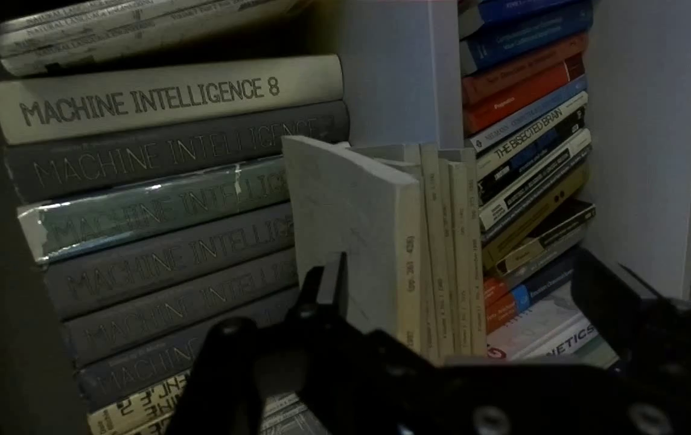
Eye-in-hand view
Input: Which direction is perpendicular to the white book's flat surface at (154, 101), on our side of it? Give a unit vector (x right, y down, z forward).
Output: [0.46, 0.19, -0.87]
